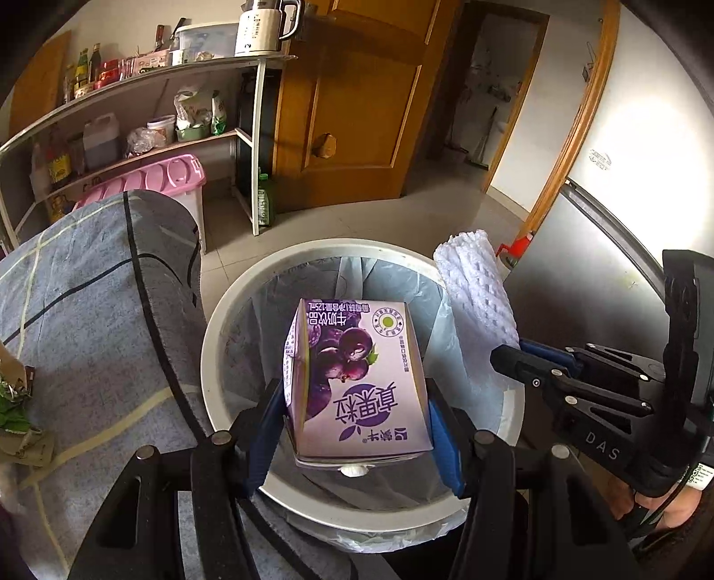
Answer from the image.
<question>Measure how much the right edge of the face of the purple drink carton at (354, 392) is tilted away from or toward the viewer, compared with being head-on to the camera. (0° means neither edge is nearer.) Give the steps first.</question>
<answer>Normal (right, down, forward): [0.12, -0.63, -0.76]
Result: away from the viewer by 7 deg</answer>
